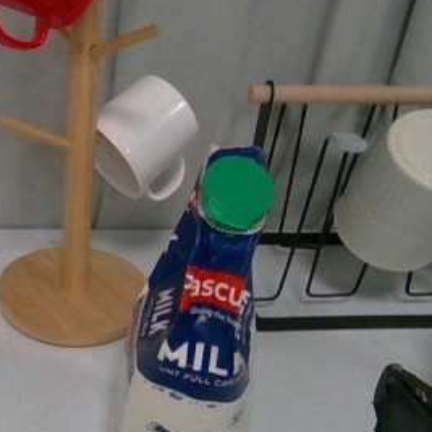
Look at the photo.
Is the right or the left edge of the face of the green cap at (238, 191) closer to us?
The left edge.
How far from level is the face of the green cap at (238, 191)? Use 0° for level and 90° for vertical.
33°.
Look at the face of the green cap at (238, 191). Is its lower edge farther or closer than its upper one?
Closer.
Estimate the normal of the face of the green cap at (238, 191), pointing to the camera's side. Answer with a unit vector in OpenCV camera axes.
[0.22, -0.43, -0.87]
